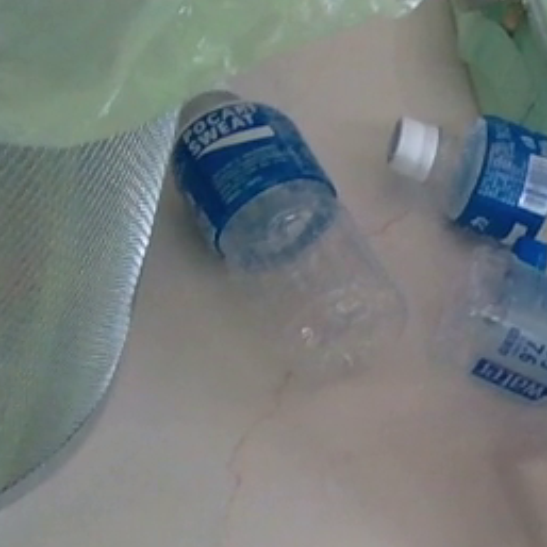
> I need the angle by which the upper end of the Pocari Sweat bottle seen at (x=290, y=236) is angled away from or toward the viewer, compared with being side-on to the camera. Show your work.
Ends: upper (x=205, y=93); lower (x=364, y=363)
Axis, lower to upper (right, down, forward): [-0.44, -0.81, 0.39]
Result: 25 degrees away
